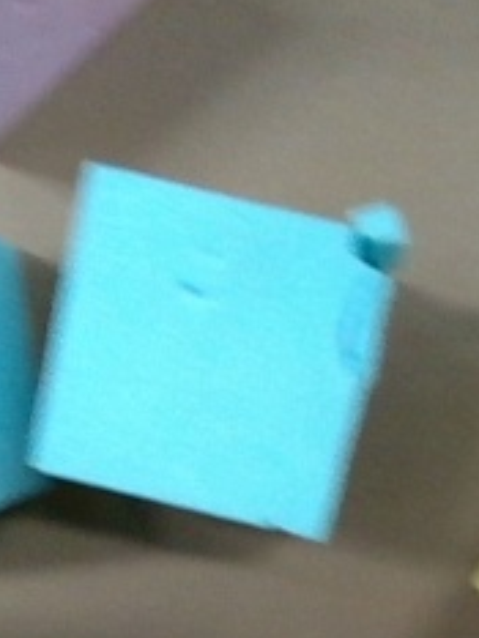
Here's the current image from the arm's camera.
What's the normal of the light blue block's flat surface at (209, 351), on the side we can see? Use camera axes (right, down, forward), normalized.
[-0.08, -0.08, -0.99]

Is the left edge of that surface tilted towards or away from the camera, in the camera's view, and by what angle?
6 degrees away from the camera

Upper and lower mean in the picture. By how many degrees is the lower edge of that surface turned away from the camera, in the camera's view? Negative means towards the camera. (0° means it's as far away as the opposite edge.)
-3

